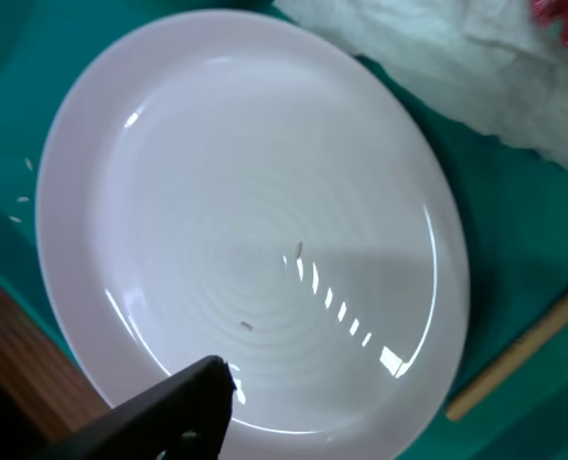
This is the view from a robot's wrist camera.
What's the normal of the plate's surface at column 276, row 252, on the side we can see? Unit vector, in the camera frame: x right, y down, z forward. [-0.51, 0.18, -0.84]
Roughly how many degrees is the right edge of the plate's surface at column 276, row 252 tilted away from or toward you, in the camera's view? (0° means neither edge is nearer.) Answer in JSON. {"direction": "toward", "degrees": 32}
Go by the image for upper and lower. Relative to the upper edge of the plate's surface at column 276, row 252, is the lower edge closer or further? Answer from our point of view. further
